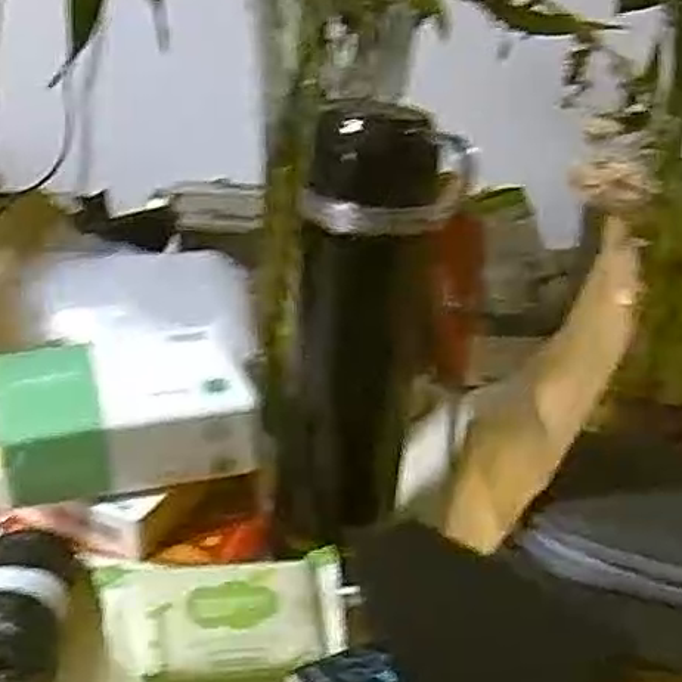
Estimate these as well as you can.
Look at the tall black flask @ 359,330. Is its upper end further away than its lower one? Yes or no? No
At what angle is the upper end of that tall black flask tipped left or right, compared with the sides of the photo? Right by 8°
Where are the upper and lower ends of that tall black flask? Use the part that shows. 388,103 and 326,557
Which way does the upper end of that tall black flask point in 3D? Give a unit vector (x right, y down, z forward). x=0.13, y=-0.91, z=-0.38
